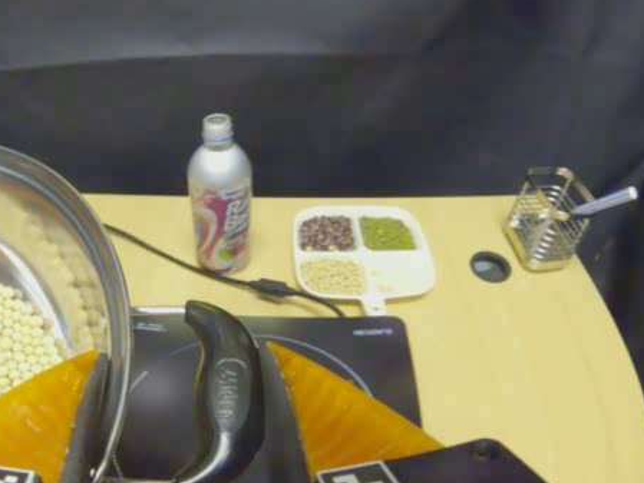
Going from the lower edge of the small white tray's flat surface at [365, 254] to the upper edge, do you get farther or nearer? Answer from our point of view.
Farther.

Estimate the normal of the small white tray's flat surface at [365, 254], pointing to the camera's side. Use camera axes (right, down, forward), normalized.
x=0.05, y=-0.73, z=-0.68

